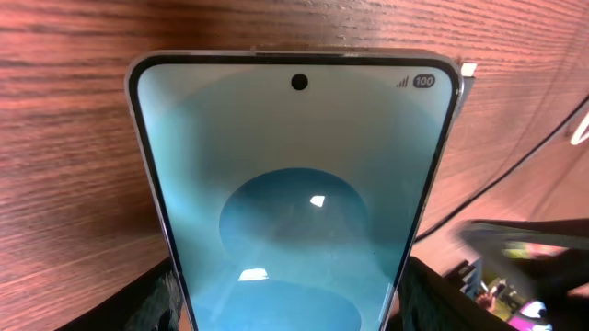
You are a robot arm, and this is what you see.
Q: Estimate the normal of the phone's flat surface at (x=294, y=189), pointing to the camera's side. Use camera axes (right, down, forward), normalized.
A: (0.04, 0.48, -0.88)
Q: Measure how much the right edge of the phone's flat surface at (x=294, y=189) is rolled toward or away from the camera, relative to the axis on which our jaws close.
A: Away by 3 degrees
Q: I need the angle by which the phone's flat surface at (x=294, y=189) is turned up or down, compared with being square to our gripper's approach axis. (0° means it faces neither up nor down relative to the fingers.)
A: Down by 3 degrees
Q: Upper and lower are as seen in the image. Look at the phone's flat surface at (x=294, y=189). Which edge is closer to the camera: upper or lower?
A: Upper
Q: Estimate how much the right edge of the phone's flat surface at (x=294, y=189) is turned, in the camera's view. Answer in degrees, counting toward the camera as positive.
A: -3
